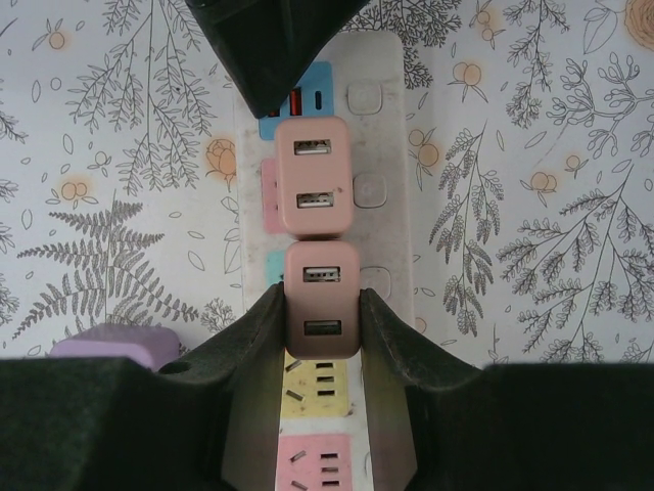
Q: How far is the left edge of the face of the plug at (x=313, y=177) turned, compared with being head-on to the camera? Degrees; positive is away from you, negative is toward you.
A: 5
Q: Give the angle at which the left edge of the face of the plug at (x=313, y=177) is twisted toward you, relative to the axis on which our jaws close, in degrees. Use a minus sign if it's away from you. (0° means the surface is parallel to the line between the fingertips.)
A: -3
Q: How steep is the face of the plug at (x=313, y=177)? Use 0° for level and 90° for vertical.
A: 4°.
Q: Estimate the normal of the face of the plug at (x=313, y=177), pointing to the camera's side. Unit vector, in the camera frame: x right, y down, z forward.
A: (-0.06, -0.02, -1.00)
